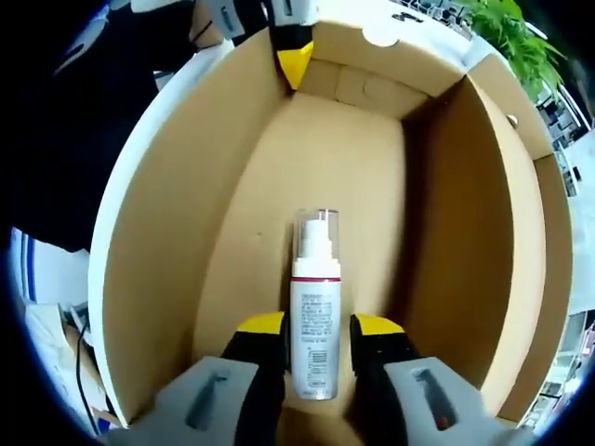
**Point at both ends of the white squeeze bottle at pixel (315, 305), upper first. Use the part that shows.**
(317, 209) and (312, 399)

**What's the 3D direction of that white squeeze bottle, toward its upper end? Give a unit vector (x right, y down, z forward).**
(0.05, -0.95, 0.31)

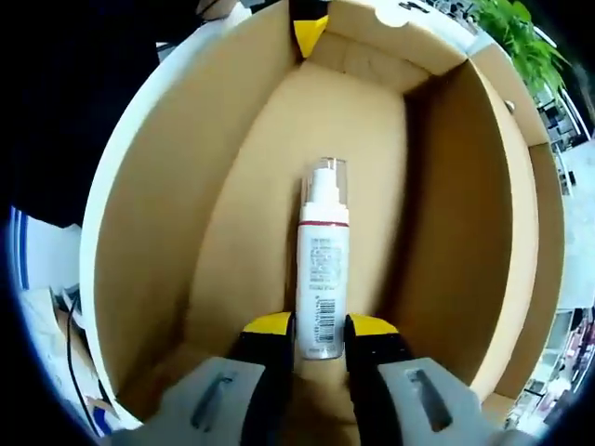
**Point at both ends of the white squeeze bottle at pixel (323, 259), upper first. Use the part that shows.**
(326, 158) and (317, 359)

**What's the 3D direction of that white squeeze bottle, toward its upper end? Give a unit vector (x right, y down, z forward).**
(0.05, -0.99, 0.12)

